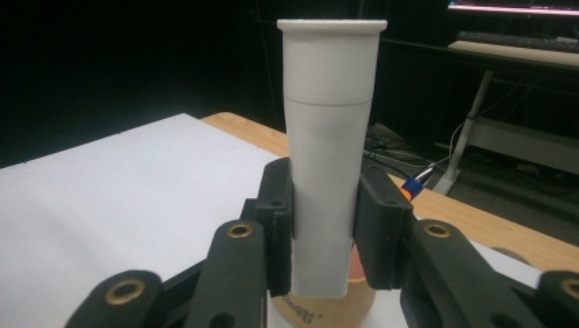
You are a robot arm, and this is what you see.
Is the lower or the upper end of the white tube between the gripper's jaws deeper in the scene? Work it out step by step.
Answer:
Ends: upper [335, 19]; lower [317, 297]
Axis, lower to upper (right, down, forward): [0.00, -0.88, -0.47]
Result: lower
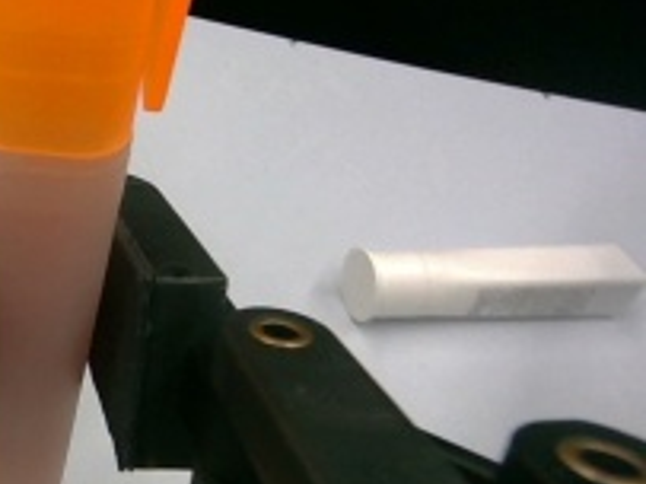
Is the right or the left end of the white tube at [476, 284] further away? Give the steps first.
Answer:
Ends: right [644, 284]; left [341, 284]
Axis, left to right (right, down, forward): [0.91, 0.00, 0.40]
Result: right
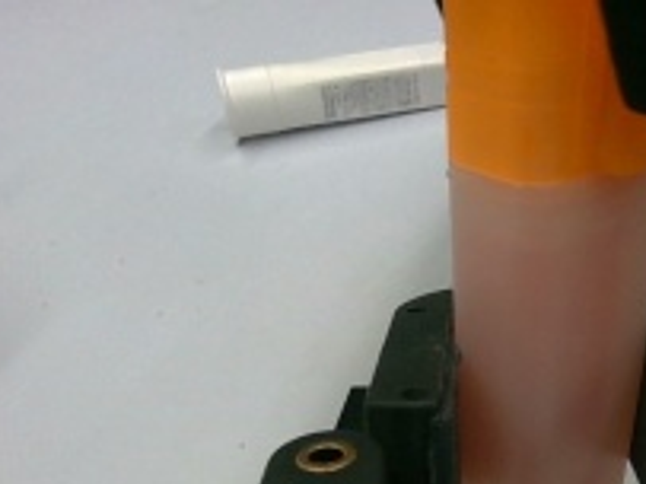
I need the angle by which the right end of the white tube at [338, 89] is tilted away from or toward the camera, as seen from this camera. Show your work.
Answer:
Ends: right [447, 73]; left [224, 106]
Axis, left to right (right, down, forward): [0.97, -0.22, 0.06]
Result: 7 degrees away
